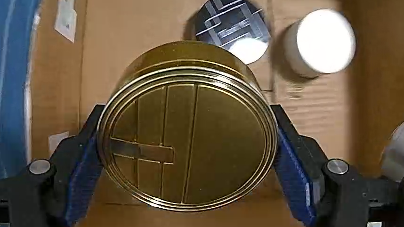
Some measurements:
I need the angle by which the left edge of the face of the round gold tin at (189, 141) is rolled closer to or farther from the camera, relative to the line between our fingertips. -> 0 degrees.
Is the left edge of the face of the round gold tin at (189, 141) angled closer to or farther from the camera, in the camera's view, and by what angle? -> Closer to the camera by 1 degree.
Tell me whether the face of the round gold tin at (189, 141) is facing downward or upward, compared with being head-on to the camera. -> Downward.
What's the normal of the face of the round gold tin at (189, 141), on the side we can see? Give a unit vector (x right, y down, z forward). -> (0.06, 0.36, -0.93)
